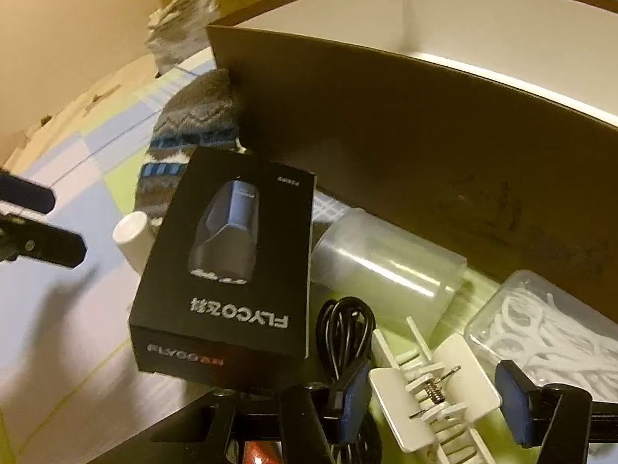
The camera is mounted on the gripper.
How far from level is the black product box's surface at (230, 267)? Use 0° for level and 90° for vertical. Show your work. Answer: Normal (right, down, forward): x=0.24, y=-0.67, z=-0.70
Up: x=-0.22, y=-0.67, z=-0.71
Result: 27°
